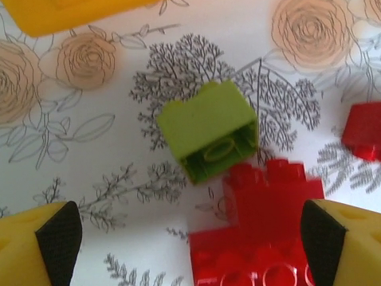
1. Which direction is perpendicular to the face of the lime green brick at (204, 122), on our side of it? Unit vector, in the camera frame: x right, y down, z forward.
(-0.31, -0.19, -0.93)
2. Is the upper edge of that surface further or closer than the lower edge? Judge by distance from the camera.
Further.
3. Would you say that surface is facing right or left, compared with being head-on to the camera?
Left.
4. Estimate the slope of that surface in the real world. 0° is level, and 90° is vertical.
25 degrees.
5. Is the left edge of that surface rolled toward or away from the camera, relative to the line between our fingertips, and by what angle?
Away from the camera by 18 degrees.
